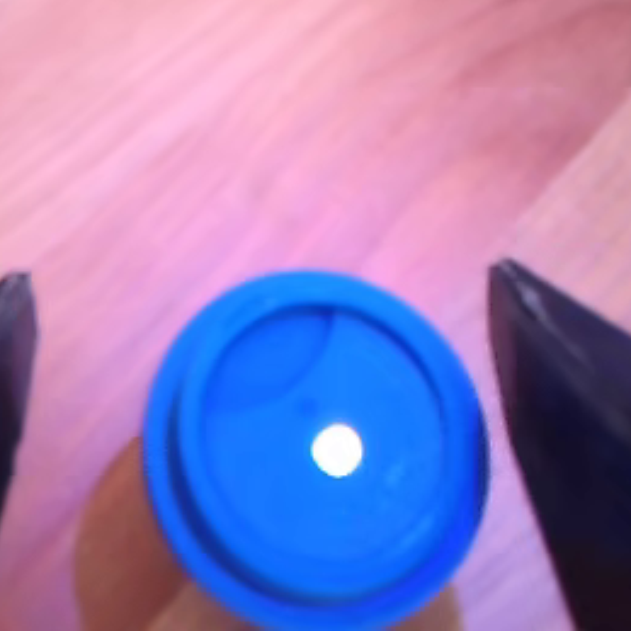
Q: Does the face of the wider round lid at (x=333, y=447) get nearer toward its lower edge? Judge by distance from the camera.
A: Yes.
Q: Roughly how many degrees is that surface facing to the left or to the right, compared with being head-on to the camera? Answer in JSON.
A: {"direction": "right", "degrees": 10}
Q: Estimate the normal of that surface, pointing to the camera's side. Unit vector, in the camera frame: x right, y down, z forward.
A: (0.16, -0.34, -0.93)
